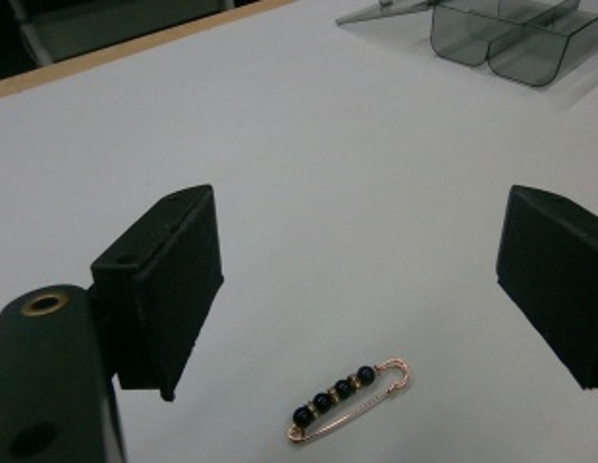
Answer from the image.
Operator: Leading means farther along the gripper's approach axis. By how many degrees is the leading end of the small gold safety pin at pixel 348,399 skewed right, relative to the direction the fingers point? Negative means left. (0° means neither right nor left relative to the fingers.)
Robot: 63
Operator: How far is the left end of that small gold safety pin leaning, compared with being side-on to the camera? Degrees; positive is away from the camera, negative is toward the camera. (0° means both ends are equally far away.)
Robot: -14
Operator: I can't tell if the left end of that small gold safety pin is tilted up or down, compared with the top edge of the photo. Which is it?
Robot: down
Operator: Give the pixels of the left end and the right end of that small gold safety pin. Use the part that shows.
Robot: 287,434 and 407,364
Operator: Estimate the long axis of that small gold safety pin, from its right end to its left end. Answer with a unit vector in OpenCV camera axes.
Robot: (-0.89, 0.35, -0.30)
